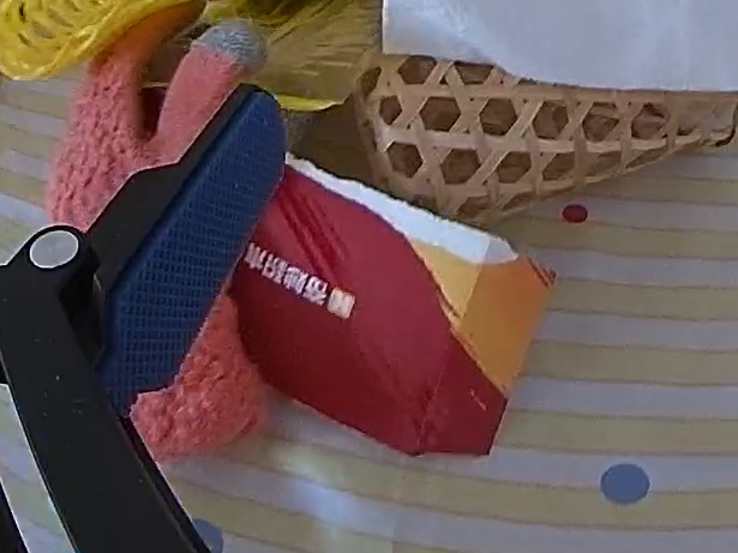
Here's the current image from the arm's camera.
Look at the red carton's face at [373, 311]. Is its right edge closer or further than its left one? closer
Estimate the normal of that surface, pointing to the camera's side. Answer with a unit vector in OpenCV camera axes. [-0.40, 0.05, -0.92]
